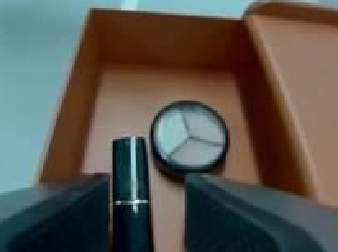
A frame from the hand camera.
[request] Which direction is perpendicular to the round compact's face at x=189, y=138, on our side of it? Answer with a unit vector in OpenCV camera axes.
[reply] [0.11, -0.40, -0.91]
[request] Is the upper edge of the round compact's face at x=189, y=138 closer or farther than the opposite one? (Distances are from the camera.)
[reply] Farther.
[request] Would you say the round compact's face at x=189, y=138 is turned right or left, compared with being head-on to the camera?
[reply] Right.
